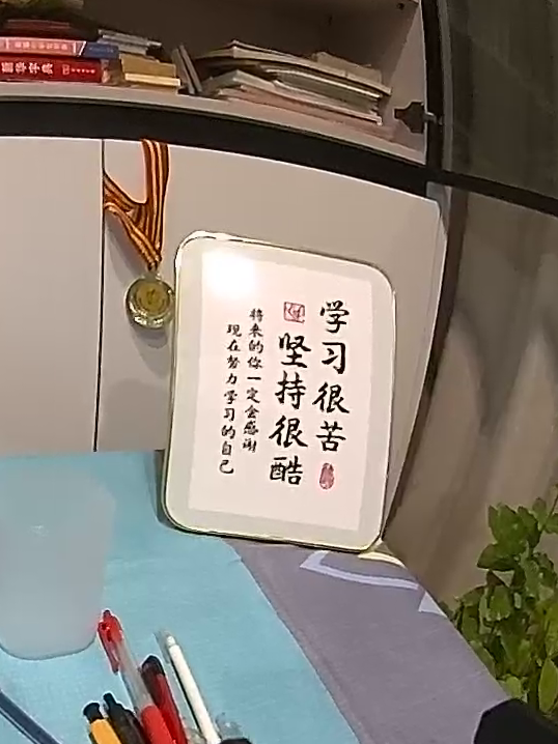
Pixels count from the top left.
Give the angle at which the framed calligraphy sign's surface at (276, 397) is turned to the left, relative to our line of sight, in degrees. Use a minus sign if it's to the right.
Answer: -15
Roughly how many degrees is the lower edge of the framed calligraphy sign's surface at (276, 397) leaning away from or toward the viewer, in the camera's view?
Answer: 5 deg toward the viewer.
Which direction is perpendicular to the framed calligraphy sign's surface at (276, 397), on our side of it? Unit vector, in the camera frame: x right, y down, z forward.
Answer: x=0.26, y=-0.13, z=-0.96
